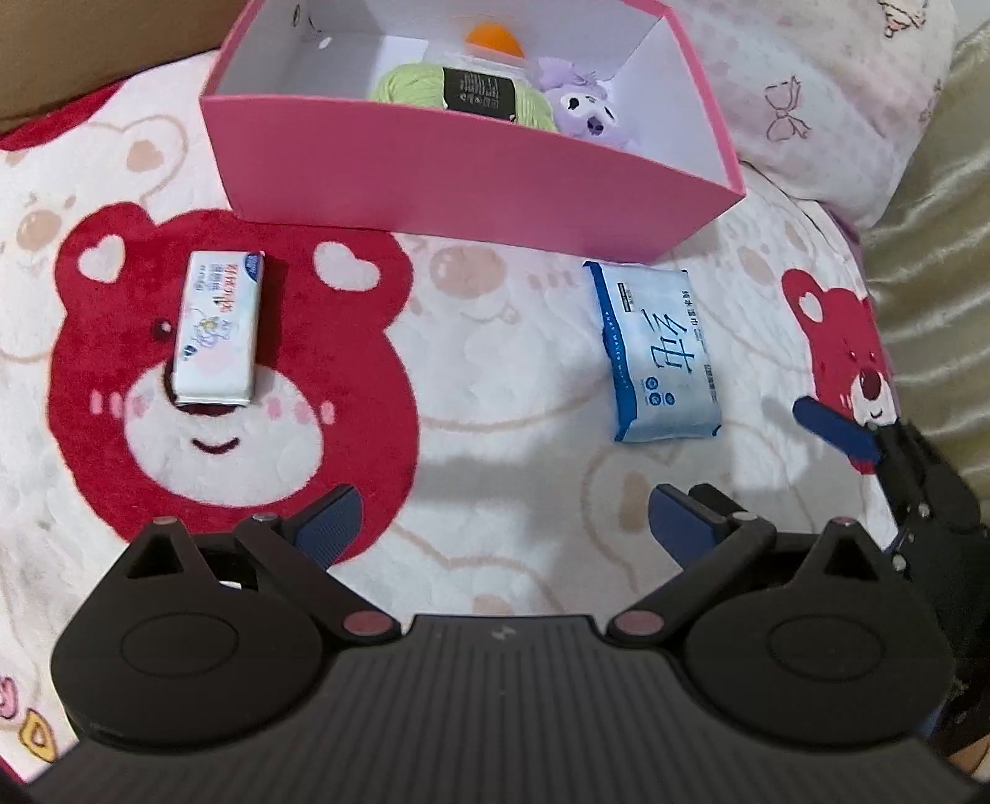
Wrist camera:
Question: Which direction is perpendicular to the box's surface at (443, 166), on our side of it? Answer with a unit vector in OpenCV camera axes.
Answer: x=0.01, y=0.99, z=-0.15

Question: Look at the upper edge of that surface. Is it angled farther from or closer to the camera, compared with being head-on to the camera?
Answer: closer to the camera

